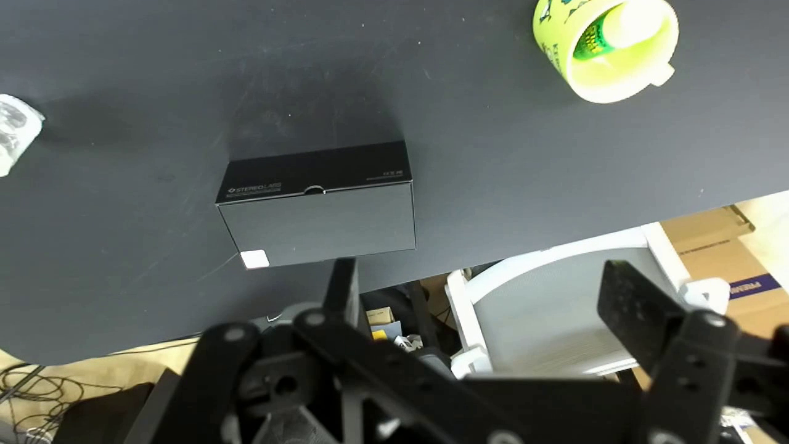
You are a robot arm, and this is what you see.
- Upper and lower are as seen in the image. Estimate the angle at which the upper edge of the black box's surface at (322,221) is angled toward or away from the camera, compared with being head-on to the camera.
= Toward by 42°.
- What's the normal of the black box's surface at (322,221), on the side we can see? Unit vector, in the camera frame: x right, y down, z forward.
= [0.08, 0.67, -0.74]
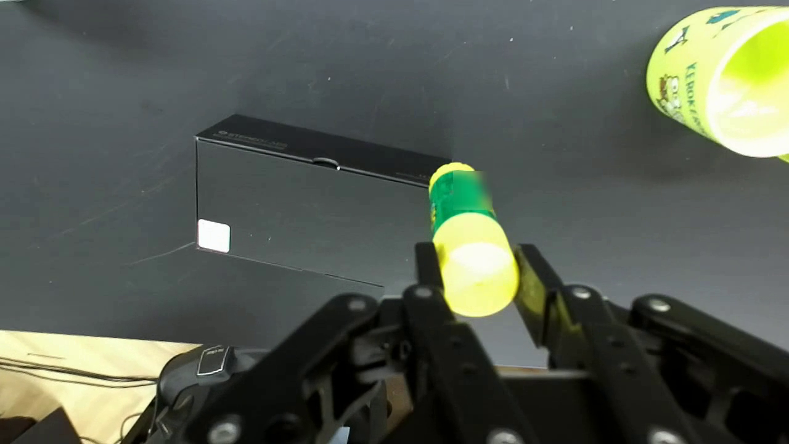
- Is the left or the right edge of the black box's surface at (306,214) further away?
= Left.
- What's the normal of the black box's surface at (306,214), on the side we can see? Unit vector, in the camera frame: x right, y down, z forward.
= [-0.09, 0.44, -0.89]
